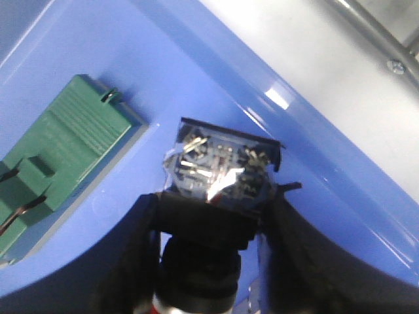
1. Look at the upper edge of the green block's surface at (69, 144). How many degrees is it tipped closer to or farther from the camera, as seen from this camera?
3 deg closer to the camera
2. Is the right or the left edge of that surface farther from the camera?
the left edge
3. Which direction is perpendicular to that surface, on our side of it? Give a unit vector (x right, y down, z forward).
(-0.08, 0.08, -0.99)
